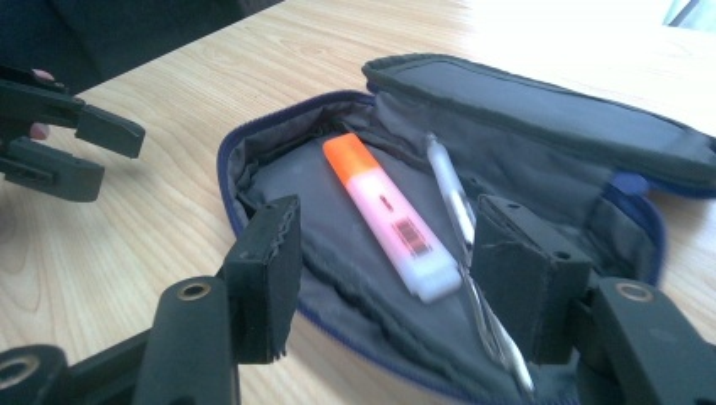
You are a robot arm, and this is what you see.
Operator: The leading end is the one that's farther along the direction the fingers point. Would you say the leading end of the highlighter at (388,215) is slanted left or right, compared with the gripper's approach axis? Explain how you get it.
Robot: Ends: upper (333,136); lower (446,296)
Axis, lower to upper (right, down, forward): [-0.42, -0.64, 0.64]
Fingers: [-0.01, -0.31, 0.95]
Result: left
